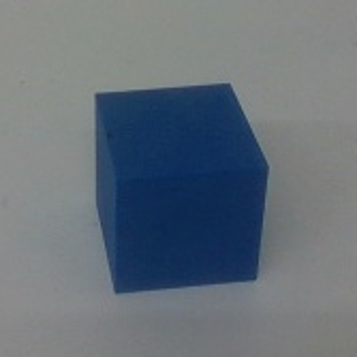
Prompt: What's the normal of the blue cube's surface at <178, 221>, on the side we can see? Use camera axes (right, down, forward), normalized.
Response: [0.18, 0.66, -0.73]

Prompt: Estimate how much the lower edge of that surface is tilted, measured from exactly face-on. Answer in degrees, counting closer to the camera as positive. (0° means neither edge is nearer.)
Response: -45

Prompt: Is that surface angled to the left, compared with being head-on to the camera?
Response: no

